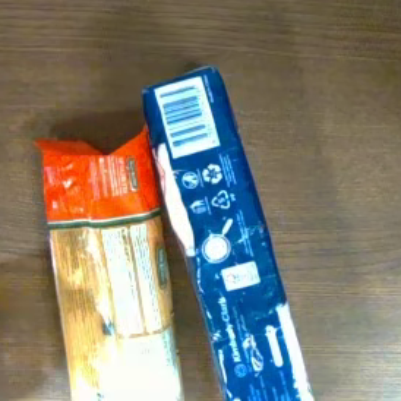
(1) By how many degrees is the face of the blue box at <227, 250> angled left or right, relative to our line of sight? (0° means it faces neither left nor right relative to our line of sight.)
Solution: 0°
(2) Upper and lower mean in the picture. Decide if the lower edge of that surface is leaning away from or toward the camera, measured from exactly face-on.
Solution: Away from the camera
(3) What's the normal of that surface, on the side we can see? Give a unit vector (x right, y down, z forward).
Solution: (-0.06, 0.12, -0.99)
